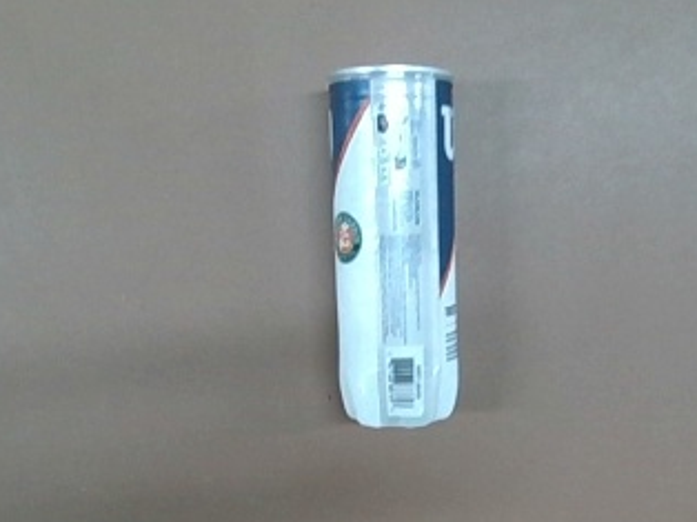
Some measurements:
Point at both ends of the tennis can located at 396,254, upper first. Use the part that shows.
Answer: 387,66 and 404,429
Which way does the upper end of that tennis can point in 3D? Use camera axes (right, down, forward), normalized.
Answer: x=-0.05, y=-1.00, z=-0.08
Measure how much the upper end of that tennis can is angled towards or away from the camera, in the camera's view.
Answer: 4° towards the camera.
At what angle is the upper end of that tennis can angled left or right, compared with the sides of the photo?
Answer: 3° left.
